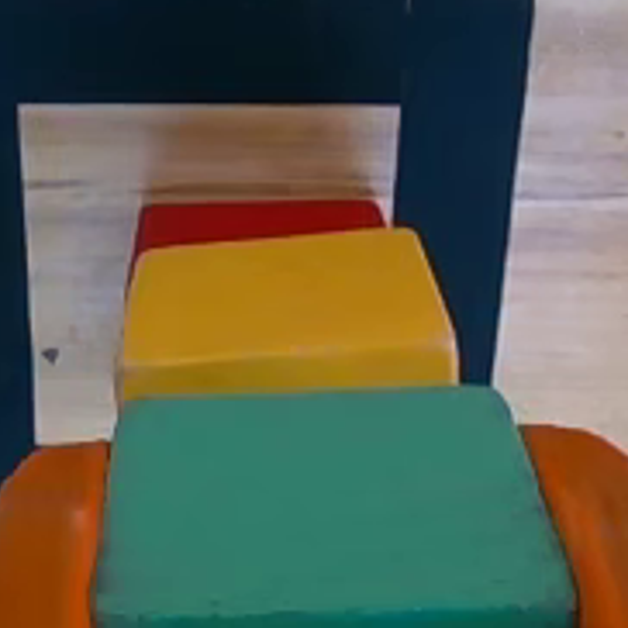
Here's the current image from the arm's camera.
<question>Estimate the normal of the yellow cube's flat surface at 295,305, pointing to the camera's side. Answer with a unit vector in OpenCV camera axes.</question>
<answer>[-0.03, -0.89, -0.46]</answer>
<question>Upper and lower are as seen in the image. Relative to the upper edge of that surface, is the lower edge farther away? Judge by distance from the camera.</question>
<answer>No.</answer>
